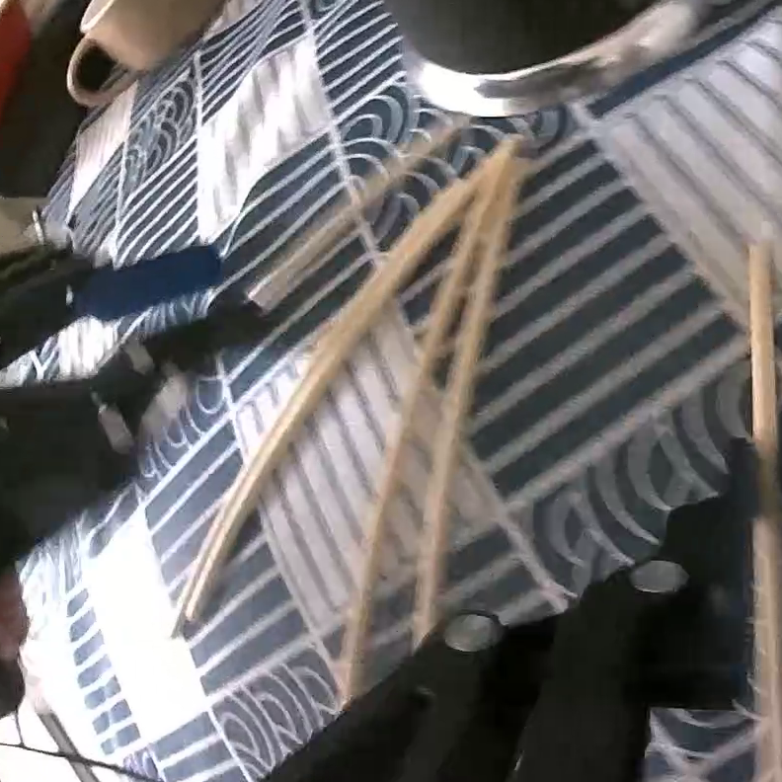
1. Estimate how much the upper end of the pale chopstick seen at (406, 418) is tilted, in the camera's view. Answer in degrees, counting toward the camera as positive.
4
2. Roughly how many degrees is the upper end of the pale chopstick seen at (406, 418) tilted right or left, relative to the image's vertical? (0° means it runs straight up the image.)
Right by 17 degrees.
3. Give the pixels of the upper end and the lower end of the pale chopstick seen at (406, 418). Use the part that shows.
(514, 143) and (348, 704)
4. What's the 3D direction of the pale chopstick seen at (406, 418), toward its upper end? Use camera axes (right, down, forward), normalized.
(0.34, -0.94, -0.02)
